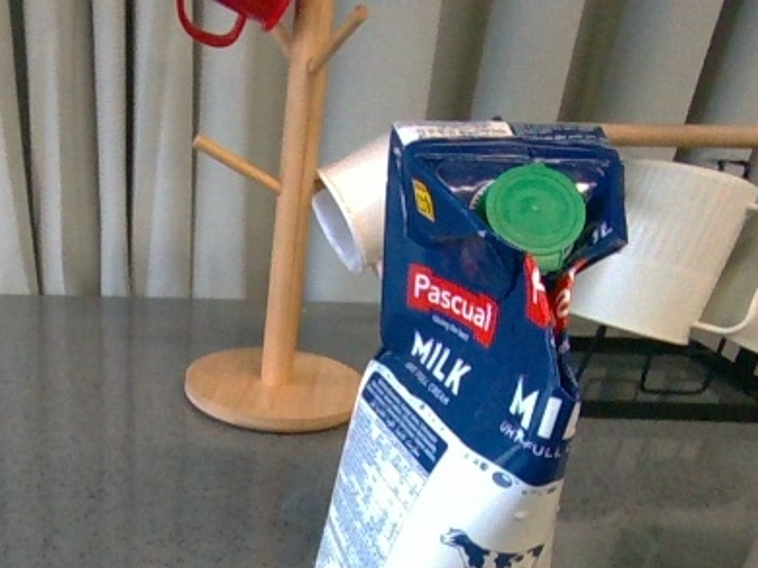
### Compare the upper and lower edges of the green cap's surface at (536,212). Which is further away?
upper

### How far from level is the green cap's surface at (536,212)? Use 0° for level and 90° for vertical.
40°

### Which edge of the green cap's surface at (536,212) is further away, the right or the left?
right

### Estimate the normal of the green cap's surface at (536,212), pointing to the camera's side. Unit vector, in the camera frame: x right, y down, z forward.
[0.08, -0.58, -0.81]

